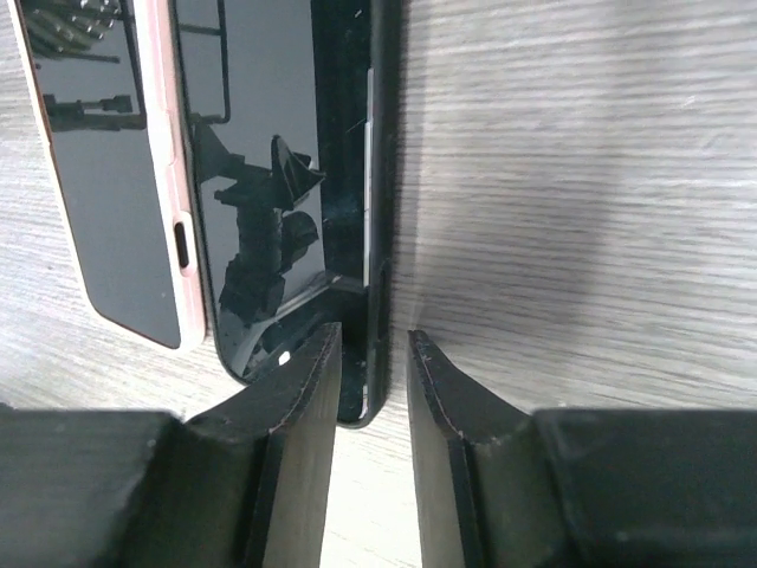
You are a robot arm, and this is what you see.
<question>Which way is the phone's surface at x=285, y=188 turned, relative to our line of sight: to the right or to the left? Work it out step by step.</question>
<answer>Normal (right, down, forward): x=-0.49, y=0.34, z=-0.80
Result: left</answer>
